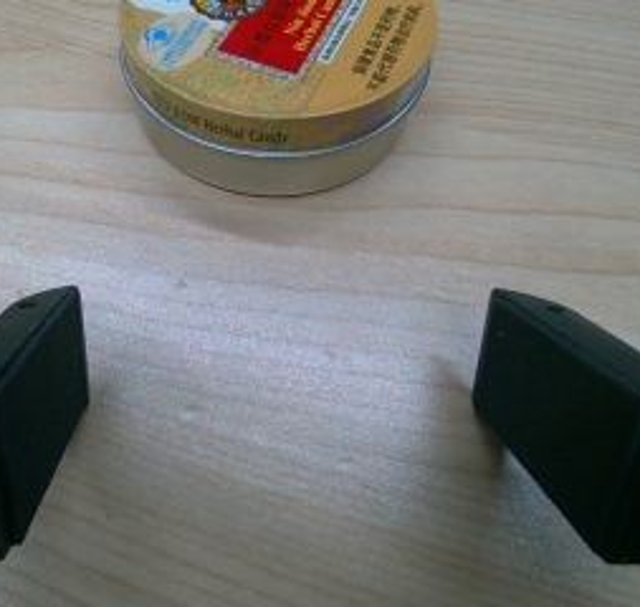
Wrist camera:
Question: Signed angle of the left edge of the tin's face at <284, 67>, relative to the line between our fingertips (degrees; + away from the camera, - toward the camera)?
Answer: 1

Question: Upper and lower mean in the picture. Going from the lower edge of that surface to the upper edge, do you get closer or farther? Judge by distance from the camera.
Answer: farther

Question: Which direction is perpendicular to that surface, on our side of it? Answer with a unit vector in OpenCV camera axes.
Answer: [0.13, -0.44, -0.89]

